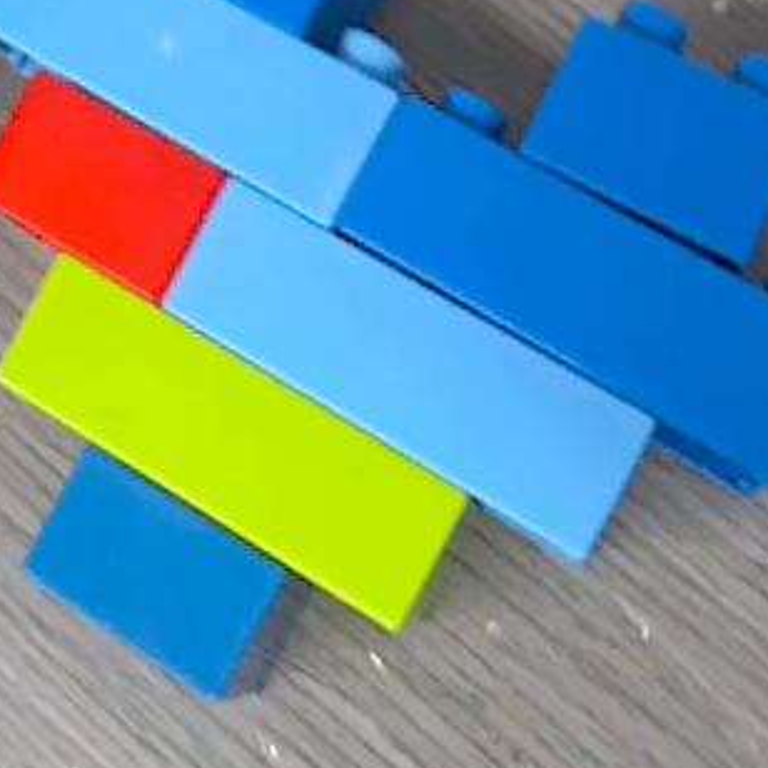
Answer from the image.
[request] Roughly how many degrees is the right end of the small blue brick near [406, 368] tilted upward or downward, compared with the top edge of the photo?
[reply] Down by 32 deg
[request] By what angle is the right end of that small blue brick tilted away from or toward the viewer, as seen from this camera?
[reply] Toward by 9 deg
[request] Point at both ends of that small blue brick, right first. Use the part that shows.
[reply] [620, 500] and [196, 239]
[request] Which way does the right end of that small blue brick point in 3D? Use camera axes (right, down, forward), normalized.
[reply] [0.85, 0.49, -0.17]
